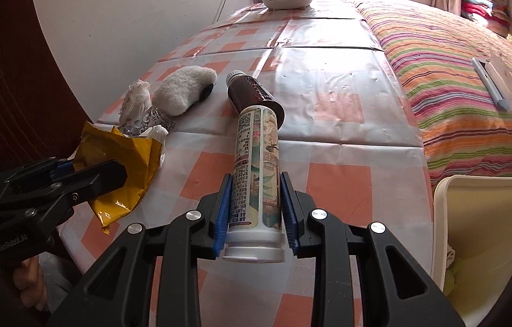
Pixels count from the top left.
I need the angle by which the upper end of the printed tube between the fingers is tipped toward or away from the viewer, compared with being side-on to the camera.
30 degrees away.
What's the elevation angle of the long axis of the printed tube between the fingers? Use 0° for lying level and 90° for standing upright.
4 degrees.
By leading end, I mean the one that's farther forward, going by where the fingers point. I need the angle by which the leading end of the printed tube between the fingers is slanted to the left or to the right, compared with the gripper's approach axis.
1 degree right.
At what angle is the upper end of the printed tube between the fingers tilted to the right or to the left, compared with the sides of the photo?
1 degree right.
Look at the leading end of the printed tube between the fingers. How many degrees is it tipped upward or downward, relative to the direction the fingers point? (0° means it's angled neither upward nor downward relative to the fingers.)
34 degrees up.
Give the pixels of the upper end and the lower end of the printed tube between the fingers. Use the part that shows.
<257, 105> and <254, 263>
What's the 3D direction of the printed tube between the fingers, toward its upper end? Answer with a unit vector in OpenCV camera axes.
x=0.02, y=-0.86, z=0.52
